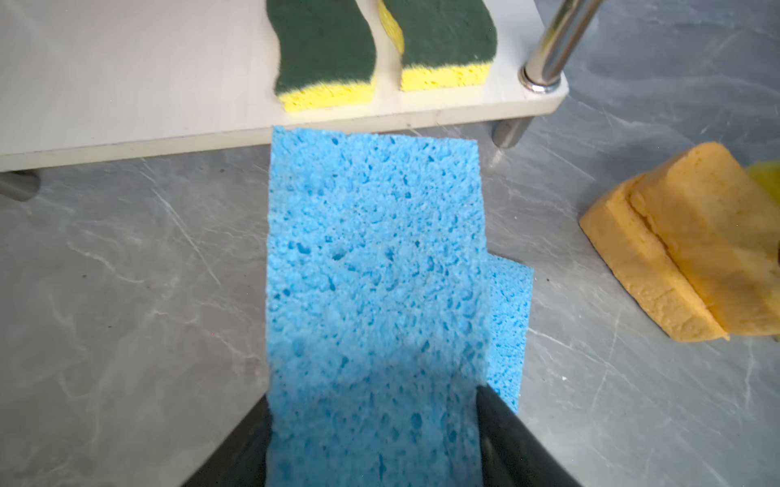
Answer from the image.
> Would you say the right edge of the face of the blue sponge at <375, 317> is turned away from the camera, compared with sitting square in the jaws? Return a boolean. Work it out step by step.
Normal (right, down, forward): (0.21, -0.21, -0.96)
Line between the fingertips: (1.00, 0.00, 0.05)
Result: True
